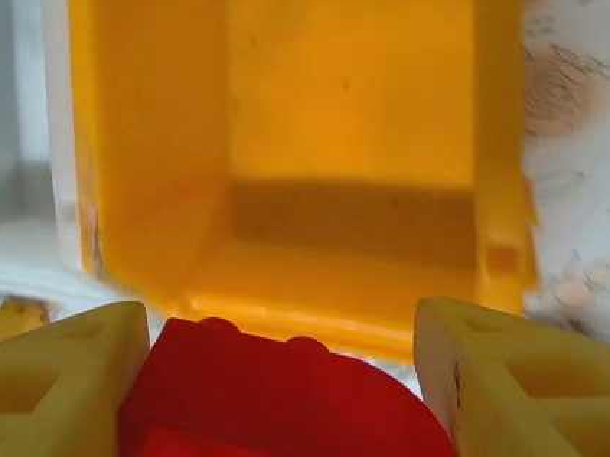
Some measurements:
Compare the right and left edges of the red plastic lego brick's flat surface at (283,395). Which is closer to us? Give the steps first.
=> Normal (right, down, forward): [0.25, -0.81, -0.54]
Result: Left.
